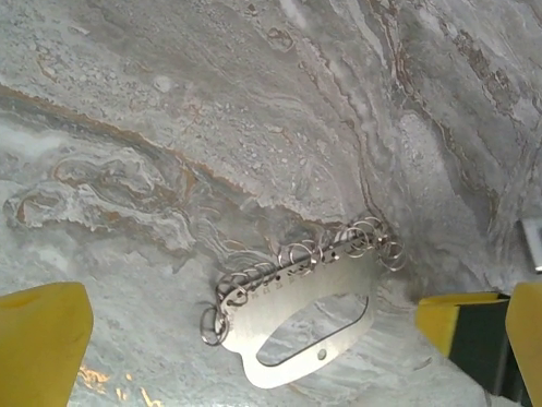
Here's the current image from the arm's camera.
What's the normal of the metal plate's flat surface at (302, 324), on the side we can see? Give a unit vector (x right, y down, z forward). (0.50, 0.08, -0.86)
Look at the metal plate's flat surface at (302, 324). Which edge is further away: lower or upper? Lower
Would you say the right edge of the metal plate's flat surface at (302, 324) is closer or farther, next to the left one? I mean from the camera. Farther
